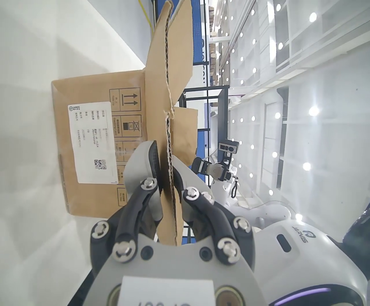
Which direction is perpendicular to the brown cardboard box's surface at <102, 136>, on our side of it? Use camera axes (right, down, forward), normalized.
[-0.03, 0.16, -0.99]
